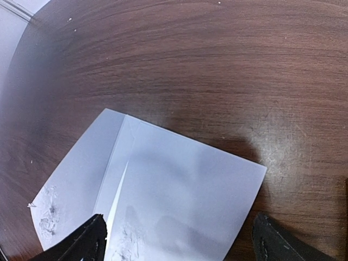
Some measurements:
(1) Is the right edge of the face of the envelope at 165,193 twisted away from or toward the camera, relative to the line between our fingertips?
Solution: toward
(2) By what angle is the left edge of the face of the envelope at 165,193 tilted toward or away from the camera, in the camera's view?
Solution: away by 25 deg
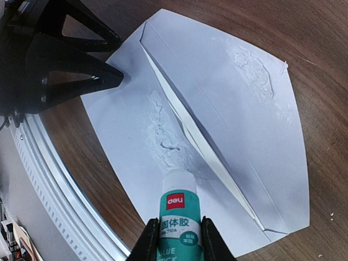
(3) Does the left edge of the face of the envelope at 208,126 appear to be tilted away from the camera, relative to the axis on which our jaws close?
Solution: yes
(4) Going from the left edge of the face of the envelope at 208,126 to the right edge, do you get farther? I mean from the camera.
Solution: no
